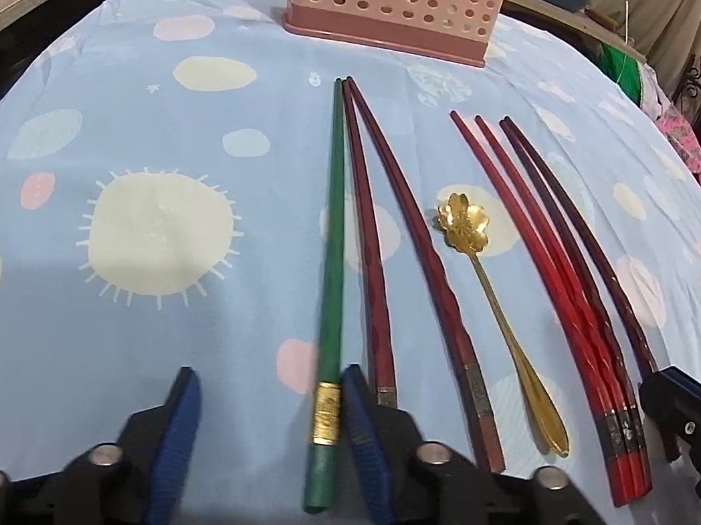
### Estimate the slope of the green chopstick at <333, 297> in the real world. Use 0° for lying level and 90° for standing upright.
1°.

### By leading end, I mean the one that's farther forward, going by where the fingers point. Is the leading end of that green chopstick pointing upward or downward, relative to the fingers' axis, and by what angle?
Up by 37°.

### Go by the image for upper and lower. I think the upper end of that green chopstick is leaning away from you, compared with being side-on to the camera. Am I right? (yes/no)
Yes.

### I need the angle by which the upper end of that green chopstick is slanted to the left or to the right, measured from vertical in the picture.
Right by 3°.

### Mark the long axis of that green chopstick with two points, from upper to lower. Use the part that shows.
<336, 79> and <316, 513>

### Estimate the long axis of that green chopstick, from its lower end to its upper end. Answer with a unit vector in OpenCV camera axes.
x=0.01, y=-0.78, z=0.63

